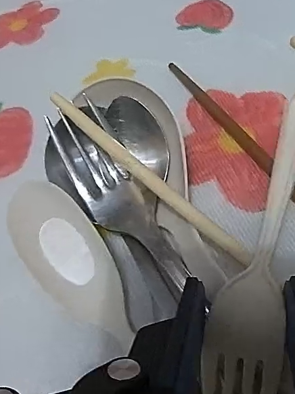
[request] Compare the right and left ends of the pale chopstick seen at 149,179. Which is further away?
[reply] Left.
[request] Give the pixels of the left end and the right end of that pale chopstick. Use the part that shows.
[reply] 51,94 and 250,262
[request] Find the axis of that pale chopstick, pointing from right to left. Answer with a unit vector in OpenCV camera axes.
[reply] (-0.73, -0.62, 0.30)
